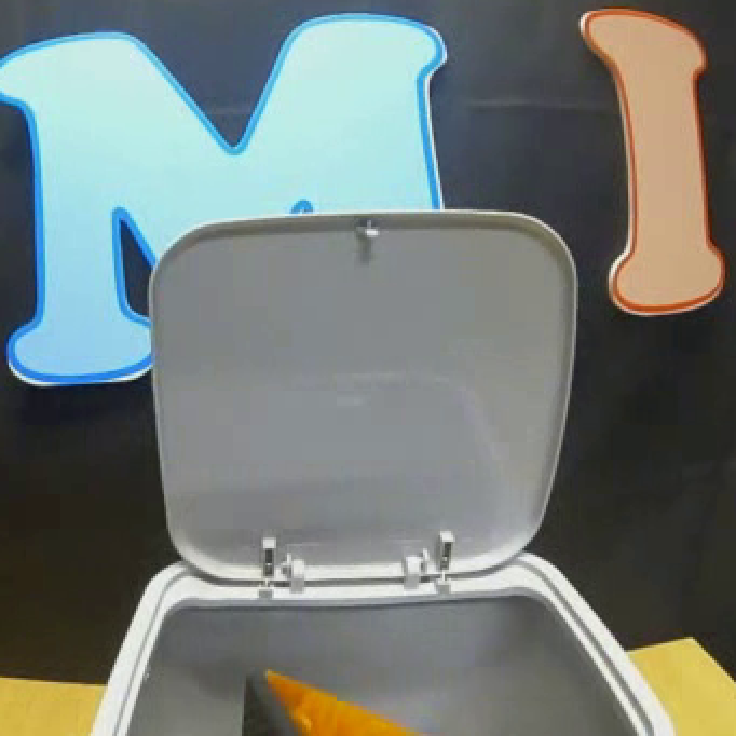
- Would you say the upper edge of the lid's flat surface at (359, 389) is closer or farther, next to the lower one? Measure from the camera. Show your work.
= Normal (right, down, forward): [0.16, 0.29, -0.95]
Result: Closer.
